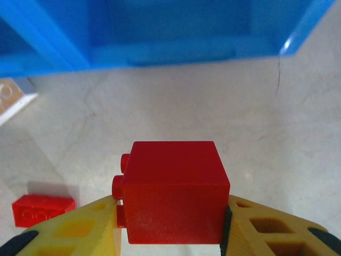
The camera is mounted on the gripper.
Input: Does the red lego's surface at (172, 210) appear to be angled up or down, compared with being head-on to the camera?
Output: Down.
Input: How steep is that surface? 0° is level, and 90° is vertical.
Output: 7°.
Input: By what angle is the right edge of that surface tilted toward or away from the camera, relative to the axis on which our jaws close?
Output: 0°.
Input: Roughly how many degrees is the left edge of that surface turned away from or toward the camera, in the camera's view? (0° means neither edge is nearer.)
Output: Toward by 1°.
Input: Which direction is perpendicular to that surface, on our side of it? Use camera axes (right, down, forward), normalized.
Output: [0.01, 0.36, -0.93]
